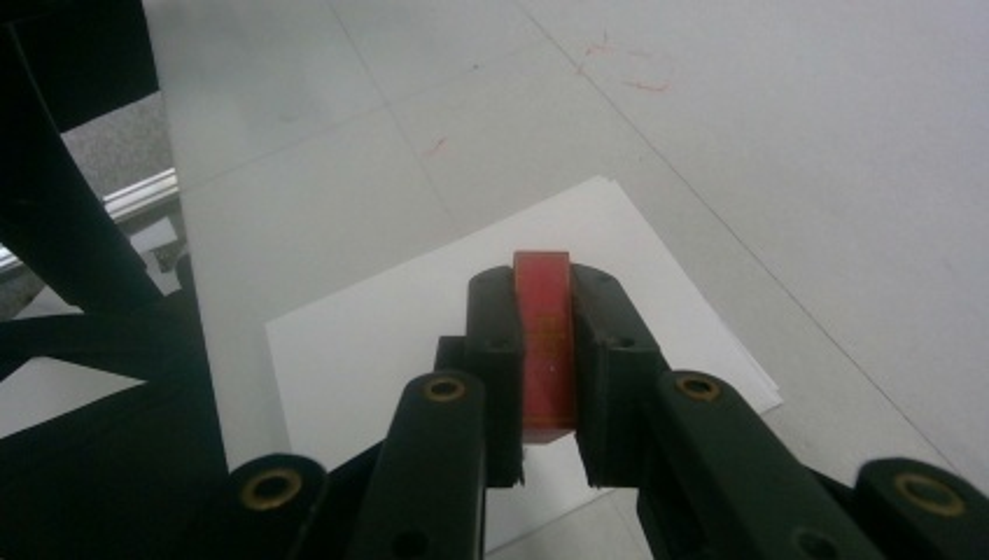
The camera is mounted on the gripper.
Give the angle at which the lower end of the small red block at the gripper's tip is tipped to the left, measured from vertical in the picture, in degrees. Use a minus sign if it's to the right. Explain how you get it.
Ends: lower (553,442); upper (543,250)
Result: -3

